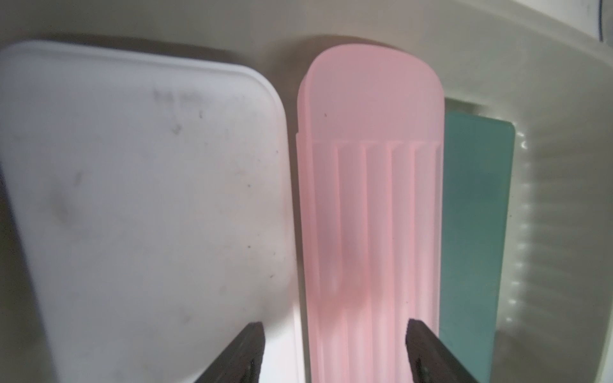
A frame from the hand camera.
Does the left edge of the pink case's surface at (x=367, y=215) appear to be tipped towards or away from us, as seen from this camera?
Towards
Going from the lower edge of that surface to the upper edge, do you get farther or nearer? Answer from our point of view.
Nearer
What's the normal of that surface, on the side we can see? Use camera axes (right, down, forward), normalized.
x=0.30, y=0.10, z=-0.95
